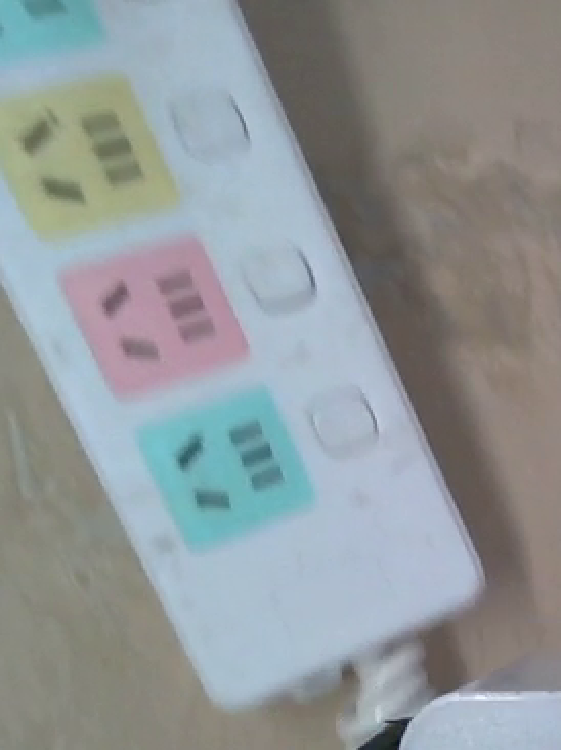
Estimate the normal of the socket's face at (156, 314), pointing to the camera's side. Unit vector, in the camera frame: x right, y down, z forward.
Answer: (-0.08, -0.14, -0.99)
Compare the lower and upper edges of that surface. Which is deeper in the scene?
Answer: upper
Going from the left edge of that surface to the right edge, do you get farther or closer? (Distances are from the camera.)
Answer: closer
